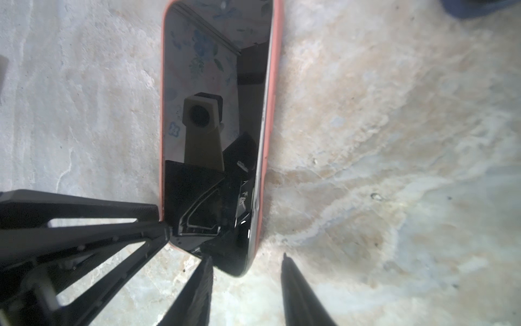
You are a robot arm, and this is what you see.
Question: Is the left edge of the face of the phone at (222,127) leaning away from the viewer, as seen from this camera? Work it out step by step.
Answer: Normal (right, down, forward): [-0.20, 0.11, -0.97]
Result: yes

